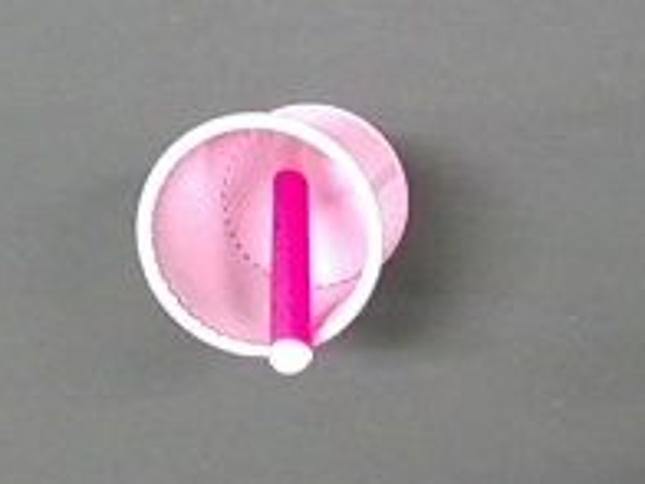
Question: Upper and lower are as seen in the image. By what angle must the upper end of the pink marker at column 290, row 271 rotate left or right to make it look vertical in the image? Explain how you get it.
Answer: Ends: upper column 289, row 169; lower column 291, row 373
Result: 0 degrees

